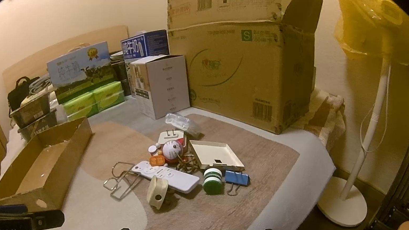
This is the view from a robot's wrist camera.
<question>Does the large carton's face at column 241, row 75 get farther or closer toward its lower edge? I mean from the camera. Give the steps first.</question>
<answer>Normal (right, down, forward): [-0.70, 0.32, -0.64]
Result: farther</answer>
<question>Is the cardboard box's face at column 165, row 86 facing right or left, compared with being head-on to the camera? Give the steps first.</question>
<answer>Normal (right, down, forward): [0.64, 0.25, -0.73]
Result: right</answer>
